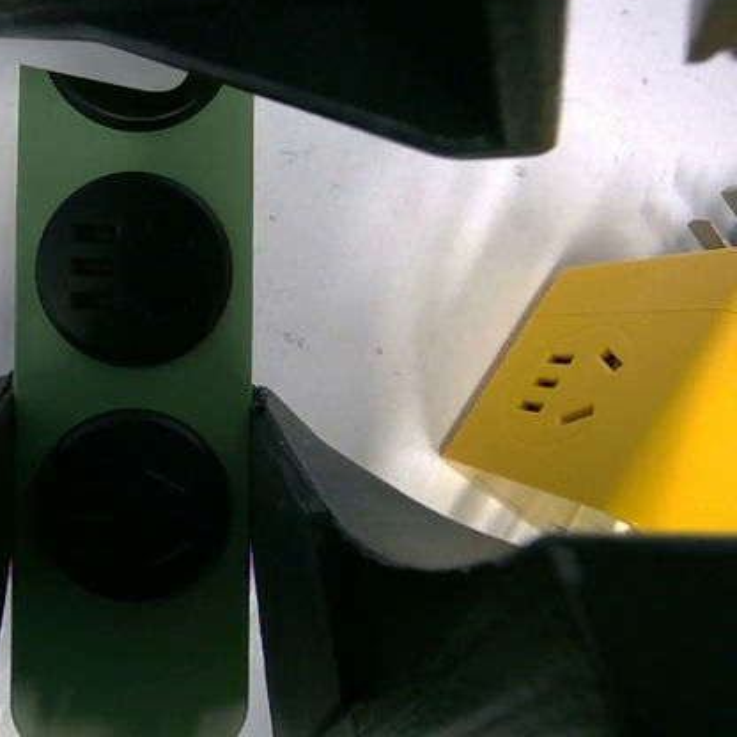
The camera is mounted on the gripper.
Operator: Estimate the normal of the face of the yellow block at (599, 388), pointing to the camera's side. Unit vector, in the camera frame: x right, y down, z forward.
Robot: (-0.73, -0.56, -0.39)
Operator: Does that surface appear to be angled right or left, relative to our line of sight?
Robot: Left
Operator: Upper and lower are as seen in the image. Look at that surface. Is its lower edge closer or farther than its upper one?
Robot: Closer
